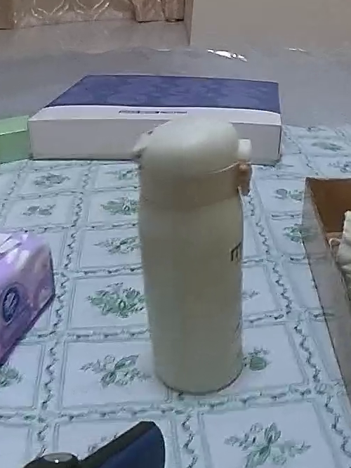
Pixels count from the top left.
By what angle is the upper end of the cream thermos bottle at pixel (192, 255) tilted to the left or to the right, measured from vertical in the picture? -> 2° left.
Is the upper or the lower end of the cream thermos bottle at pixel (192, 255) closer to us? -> Upper.
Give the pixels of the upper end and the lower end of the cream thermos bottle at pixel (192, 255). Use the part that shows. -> (190, 118) and (200, 392)
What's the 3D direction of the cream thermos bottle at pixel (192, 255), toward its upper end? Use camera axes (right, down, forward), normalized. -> [-0.05, -0.90, -0.44]
